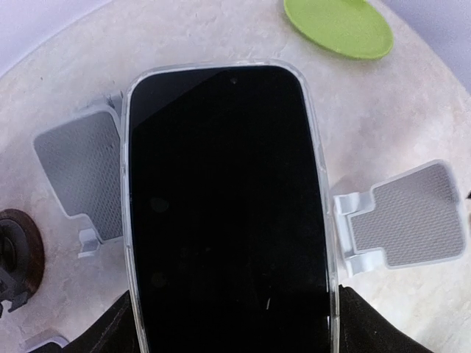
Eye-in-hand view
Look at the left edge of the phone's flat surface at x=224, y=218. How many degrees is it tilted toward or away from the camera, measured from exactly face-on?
1° toward the camera

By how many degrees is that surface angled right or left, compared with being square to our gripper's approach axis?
5° right

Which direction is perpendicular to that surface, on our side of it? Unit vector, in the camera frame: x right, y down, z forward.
(0.05, -0.17, -0.98)

